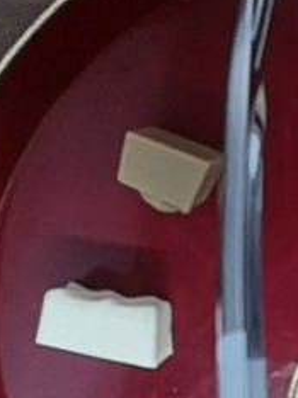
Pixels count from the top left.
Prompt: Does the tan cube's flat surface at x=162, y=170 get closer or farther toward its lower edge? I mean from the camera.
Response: farther

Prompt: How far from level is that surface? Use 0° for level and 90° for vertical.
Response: 9°

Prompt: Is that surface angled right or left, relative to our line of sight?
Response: left

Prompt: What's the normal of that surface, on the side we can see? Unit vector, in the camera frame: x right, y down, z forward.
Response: (-0.39, 0.19, -0.90)

